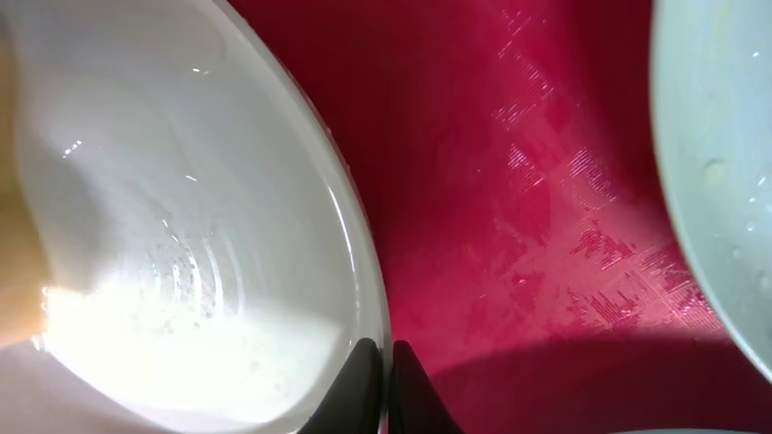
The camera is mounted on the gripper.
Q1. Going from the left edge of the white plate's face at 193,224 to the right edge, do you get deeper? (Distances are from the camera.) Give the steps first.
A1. Normal (right, down, forward): x=-0.21, y=0.34, z=-0.92
Result: Nope

